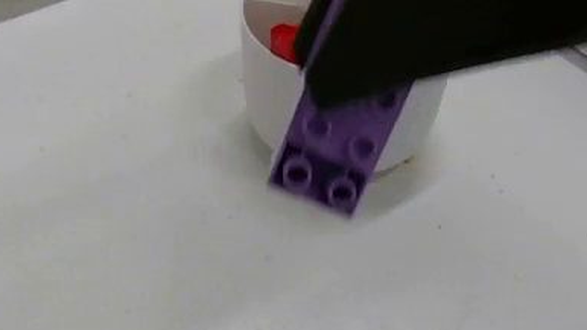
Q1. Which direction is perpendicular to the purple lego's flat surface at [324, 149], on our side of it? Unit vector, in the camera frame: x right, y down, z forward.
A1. [-0.10, 0.21, -0.97]

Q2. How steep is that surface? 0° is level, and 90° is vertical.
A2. 61°

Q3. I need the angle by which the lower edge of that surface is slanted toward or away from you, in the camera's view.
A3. 11° away

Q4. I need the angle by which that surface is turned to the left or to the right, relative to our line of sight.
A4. 3° left

